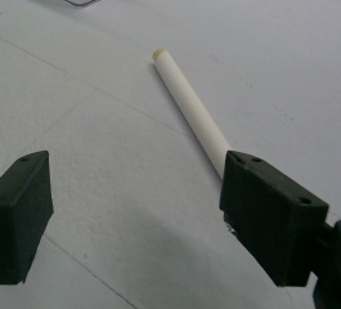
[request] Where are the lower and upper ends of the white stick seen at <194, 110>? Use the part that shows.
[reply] <231, 172> and <156, 50>
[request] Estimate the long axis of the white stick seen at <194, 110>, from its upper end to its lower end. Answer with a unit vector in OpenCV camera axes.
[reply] x=0.38, y=0.79, z=-0.48
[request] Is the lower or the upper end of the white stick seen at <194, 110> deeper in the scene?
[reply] upper
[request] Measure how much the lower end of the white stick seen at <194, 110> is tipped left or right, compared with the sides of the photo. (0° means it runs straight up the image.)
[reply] 32° right
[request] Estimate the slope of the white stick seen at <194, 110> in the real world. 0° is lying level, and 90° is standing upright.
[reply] 1°
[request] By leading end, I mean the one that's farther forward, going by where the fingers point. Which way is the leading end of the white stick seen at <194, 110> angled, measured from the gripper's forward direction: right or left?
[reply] left
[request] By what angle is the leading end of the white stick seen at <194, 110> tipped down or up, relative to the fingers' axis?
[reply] 37° up
